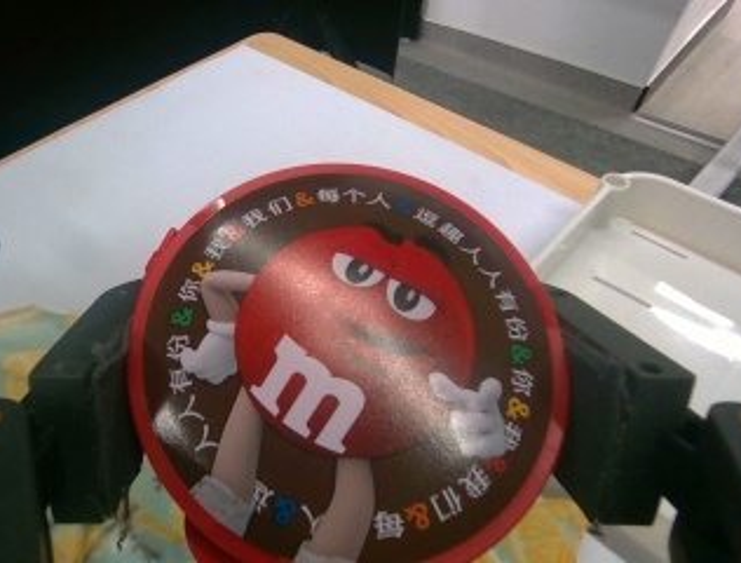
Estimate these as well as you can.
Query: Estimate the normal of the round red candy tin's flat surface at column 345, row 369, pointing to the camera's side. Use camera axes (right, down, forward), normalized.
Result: (0.14, -0.39, -0.91)
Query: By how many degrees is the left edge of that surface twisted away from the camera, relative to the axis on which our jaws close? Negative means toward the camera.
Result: 1
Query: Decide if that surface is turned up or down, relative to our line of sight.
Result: Up.
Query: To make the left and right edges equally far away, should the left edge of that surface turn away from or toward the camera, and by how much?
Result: Turn it 6° away from the camera.
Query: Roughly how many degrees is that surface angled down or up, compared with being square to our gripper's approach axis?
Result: 41° up.
